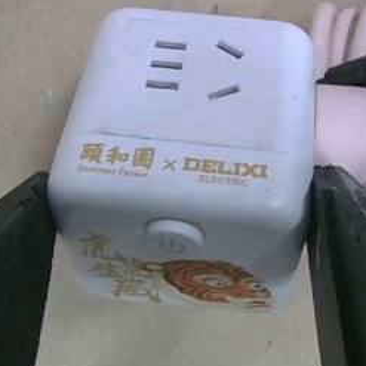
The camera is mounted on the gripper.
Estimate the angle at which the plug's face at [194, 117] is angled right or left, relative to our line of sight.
2° left
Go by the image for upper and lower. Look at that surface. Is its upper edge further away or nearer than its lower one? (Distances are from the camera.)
Further away
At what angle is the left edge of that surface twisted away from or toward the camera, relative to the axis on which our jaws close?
0°
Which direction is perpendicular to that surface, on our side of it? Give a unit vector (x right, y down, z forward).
(-0.04, -0.49, -0.87)
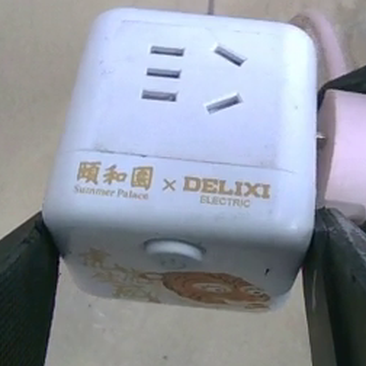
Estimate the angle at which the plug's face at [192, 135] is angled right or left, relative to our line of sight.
1° right
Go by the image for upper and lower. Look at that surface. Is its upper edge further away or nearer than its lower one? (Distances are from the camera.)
Further away
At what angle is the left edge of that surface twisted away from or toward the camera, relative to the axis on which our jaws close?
3° toward the camera
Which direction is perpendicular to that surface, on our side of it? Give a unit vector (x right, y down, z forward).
(0.00, -0.45, -0.89)
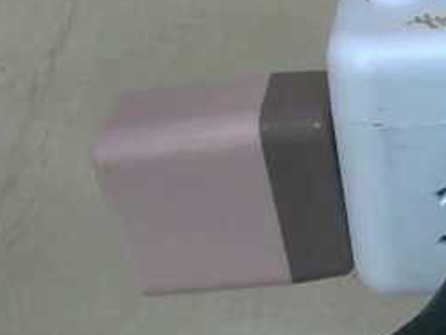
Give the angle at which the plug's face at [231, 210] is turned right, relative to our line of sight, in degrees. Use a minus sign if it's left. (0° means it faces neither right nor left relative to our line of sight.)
-17
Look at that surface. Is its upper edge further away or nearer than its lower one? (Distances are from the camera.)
Nearer
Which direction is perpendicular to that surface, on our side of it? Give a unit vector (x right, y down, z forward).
(-0.27, 0.46, -0.84)
